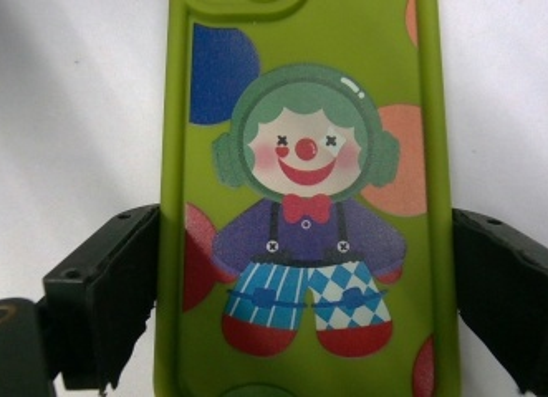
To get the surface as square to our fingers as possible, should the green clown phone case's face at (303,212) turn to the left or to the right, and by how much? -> turn it 3° to the right
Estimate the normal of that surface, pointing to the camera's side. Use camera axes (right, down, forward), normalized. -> [-0.02, -0.14, -0.99]
